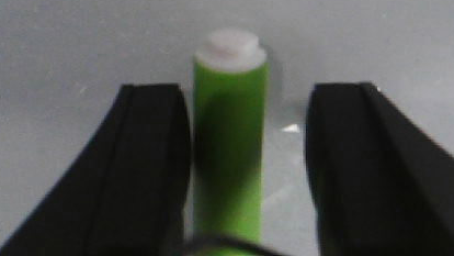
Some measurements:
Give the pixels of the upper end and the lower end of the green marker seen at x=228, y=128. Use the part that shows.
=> x=231, y=29 and x=225, y=240
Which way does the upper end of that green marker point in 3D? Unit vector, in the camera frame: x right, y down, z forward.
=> (0.02, -0.88, -0.47)
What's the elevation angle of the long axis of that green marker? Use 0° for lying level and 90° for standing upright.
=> 1 degree
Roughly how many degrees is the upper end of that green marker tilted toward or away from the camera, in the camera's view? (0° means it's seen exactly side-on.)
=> 29 degrees toward
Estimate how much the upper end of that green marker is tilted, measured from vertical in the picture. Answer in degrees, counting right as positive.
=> 2
